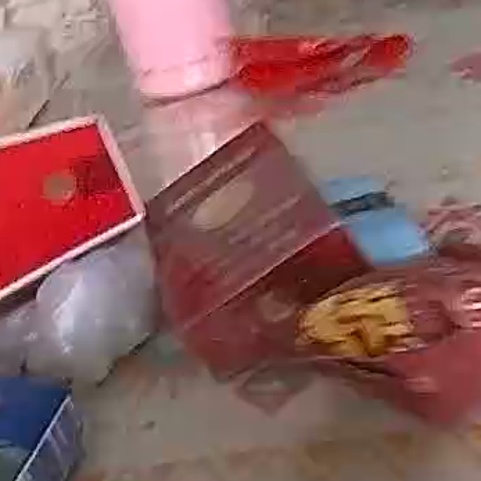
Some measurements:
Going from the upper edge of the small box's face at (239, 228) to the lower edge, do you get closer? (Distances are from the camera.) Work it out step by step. Normal (right, down, forward): x=-0.54, y=-0.68, z=-0.49
Result: Yes
